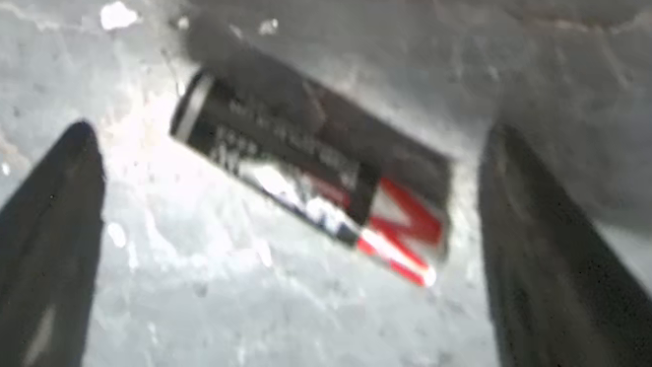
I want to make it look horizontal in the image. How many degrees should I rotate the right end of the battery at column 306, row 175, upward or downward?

Turn it up by 31°.

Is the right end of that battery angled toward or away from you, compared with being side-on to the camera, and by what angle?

Toward by 7°.

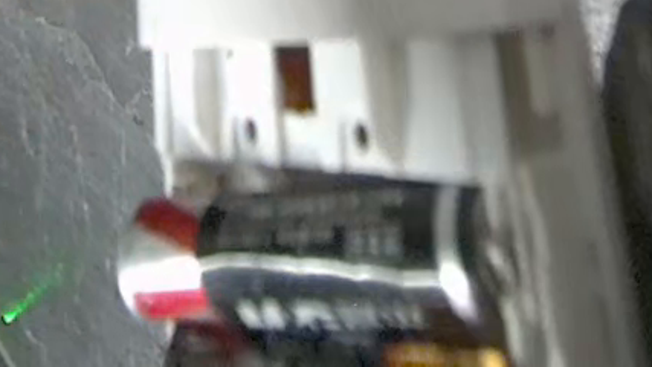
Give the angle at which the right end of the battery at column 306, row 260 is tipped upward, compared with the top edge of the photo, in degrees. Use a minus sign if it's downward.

2

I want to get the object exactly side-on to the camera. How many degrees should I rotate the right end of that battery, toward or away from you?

Turn it away from me by 41°.

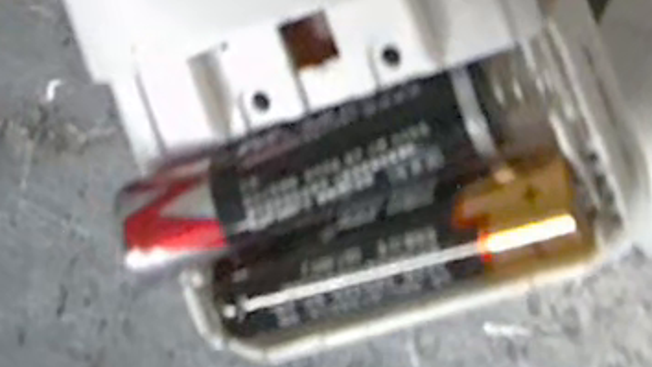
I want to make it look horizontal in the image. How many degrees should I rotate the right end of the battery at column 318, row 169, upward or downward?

Turn it down by 20°.

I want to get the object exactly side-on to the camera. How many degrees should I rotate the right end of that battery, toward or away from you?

Turn it away from me by 18°.

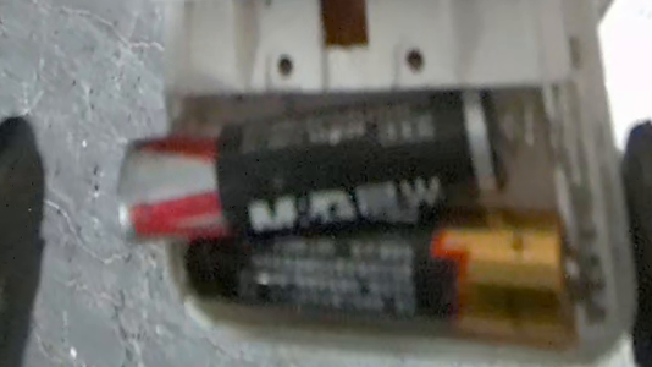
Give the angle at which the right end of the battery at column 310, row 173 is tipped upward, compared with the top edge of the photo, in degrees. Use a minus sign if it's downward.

8

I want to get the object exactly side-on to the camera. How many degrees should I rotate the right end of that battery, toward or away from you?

Turn it away from me by 15°.

